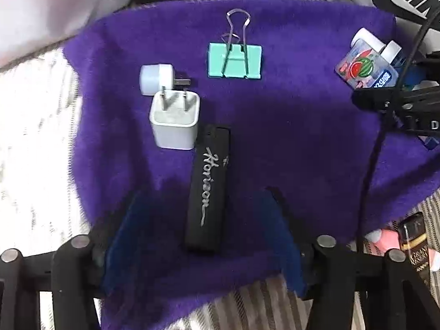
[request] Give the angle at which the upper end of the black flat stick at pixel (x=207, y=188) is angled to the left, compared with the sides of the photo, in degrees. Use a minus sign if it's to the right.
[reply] -5
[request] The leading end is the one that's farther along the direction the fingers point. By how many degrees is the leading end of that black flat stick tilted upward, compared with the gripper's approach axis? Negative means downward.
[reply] 43
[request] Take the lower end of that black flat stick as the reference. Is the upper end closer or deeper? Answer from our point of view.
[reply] deeper
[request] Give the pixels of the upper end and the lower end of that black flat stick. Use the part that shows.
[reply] (x=212, y=124) and (x=201, y=252)
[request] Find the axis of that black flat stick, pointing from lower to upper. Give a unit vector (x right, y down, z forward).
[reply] x=0.06, y=-0.92, z=0.40
